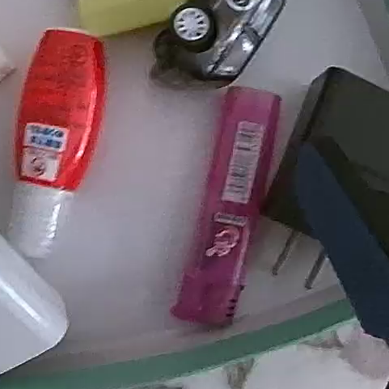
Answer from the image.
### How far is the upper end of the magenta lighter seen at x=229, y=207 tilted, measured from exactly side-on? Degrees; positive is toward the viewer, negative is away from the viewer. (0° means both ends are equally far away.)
0

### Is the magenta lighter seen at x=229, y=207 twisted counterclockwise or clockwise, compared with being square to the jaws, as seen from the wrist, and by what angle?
17 deg clockwise

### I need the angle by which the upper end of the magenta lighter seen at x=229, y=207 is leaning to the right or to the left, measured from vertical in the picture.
14 deg to the right

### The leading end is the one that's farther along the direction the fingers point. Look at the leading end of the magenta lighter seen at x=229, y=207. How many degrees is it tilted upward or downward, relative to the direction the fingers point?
55 deg upward

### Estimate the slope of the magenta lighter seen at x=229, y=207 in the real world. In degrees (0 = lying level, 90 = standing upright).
2 deg

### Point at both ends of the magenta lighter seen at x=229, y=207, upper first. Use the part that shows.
x=255, y=89 and x=198, y=323

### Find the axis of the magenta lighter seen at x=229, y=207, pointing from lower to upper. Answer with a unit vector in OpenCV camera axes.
(0.22, -0.97, 0.01)

